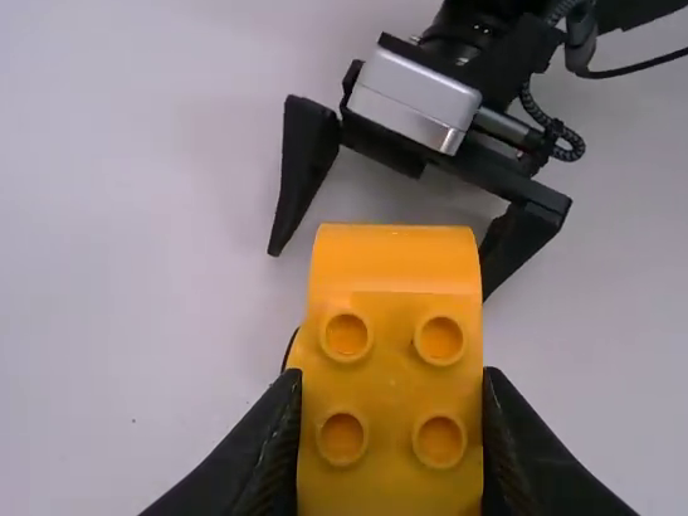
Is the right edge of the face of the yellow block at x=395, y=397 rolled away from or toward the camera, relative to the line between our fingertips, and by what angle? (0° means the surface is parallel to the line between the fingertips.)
3° toward the camera
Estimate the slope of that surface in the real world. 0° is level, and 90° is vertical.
15°
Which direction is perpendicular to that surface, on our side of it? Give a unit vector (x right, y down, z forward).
x=-0.13, y=-0.13, z=-0.98
